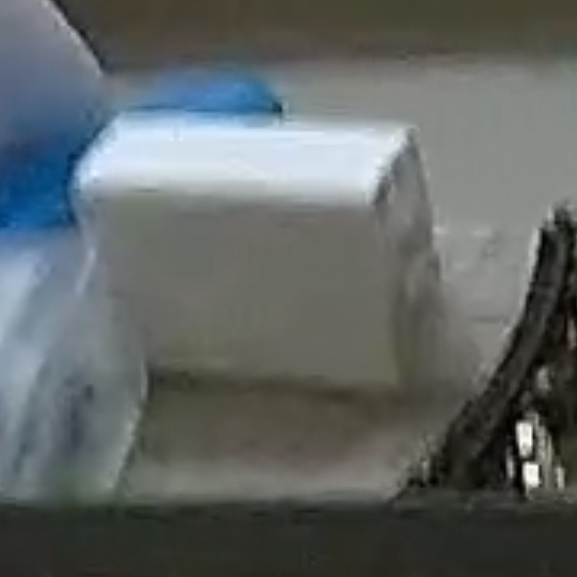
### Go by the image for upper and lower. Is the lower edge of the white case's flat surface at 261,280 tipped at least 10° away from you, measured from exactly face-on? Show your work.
Normal (right, down, forward): x=-0.34, y=0.48, z=-0.81
Result: Yes

